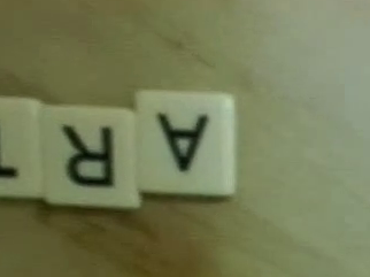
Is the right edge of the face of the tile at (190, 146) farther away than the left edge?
No
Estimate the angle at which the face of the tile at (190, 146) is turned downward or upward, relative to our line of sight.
Up by 3°
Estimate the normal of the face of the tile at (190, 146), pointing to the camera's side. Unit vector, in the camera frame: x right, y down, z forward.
[-0.22, -0.07, -0.97]
